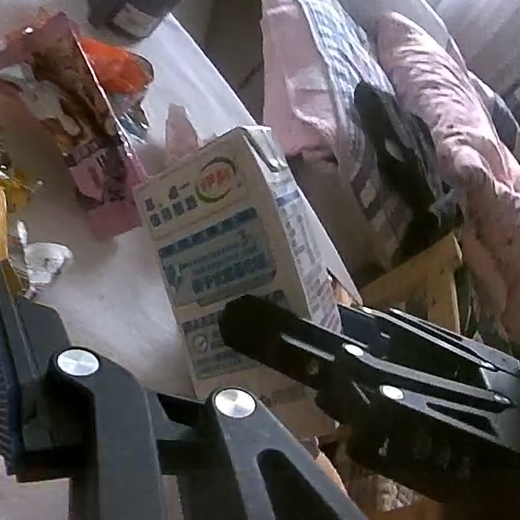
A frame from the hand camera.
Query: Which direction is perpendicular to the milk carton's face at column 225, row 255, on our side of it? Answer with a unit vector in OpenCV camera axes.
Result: (-0.31, 0.18, -0.93)
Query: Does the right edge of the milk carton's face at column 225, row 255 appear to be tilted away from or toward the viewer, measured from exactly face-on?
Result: toward
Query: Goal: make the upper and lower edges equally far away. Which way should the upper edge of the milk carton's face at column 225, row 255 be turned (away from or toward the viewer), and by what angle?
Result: turn it 10° away from the viewer
